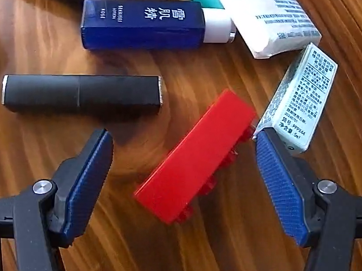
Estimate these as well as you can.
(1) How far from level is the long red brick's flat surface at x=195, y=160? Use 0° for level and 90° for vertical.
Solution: 1°.
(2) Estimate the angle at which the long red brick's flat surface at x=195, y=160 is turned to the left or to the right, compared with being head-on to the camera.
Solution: 14° right.
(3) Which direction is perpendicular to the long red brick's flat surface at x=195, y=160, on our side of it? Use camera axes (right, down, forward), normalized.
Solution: [0.19, -0.19, -0.96]
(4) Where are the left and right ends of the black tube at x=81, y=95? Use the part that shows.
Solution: x=1, y=92 and x=162, y=97
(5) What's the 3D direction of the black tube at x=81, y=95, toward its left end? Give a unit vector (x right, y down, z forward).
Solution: [-0.98, 0.03, -0.17]
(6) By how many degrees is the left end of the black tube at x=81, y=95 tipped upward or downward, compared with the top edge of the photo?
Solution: 2° up.
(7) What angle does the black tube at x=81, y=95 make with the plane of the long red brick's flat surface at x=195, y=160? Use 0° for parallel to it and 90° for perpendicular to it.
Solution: 2°.
